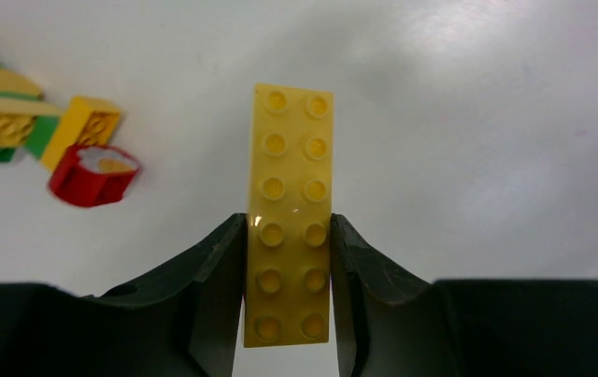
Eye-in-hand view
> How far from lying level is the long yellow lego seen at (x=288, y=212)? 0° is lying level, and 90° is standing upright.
17°
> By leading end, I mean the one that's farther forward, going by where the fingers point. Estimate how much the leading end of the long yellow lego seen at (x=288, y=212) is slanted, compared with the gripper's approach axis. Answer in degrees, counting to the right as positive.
2
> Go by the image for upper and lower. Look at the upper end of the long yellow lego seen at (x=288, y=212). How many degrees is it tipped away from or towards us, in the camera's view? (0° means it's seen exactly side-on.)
0°
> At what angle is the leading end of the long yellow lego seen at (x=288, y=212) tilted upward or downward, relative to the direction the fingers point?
35° up
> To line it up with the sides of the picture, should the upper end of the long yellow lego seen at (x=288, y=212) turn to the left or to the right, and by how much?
turn it 1° left
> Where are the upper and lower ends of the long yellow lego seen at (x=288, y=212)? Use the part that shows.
(x=291, y=85) and (x=286, y=347)
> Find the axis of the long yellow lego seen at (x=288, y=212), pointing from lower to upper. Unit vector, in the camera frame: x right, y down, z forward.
x=0.02, y=-1.00, z=0.06
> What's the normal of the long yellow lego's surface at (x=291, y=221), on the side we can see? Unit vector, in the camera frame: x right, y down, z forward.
x=0.21, y=-0.06, z=-0.98
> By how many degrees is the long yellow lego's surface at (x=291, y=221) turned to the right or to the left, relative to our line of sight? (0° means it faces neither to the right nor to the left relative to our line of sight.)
11° right
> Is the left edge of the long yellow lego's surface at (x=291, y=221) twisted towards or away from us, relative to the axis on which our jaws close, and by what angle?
13° towards
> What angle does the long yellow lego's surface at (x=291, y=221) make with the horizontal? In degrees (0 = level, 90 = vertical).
24°
